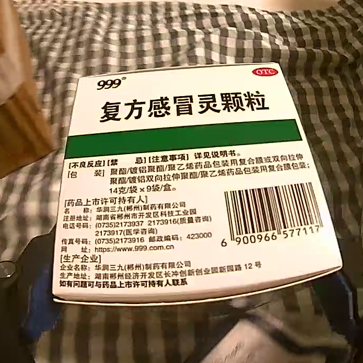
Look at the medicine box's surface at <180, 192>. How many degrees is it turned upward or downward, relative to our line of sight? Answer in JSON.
{"direction": "up", "degrees": 23}

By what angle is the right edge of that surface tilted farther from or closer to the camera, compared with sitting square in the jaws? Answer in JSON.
{"direction": "farther", "degrees": 1}

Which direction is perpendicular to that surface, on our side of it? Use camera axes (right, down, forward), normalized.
x=-0.02, y=-0.42, z=-0.91

